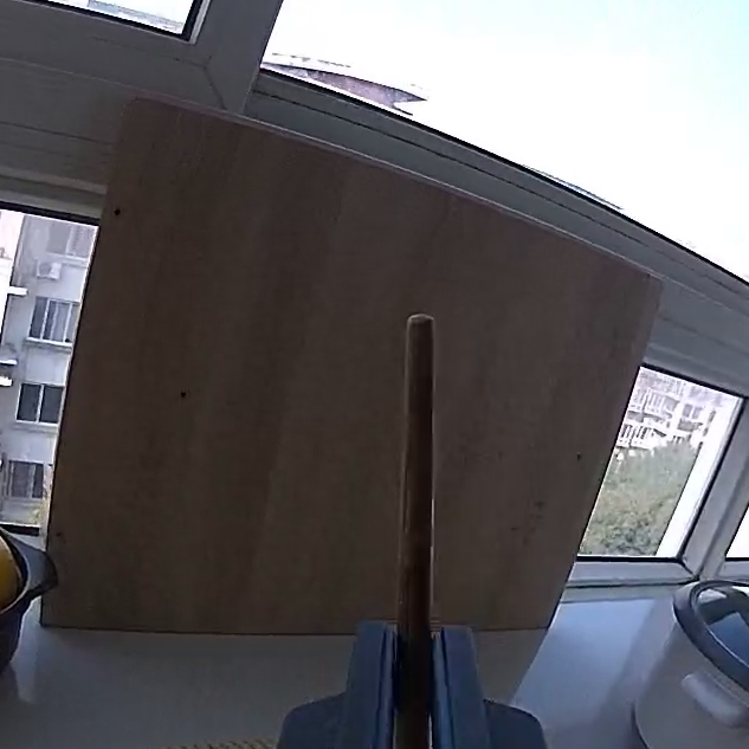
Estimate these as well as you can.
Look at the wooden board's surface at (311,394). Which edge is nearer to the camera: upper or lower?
upper

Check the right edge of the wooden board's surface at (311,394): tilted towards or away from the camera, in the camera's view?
away

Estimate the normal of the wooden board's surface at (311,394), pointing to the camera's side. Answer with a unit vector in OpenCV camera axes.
[0.45, 0.23, -0.86]

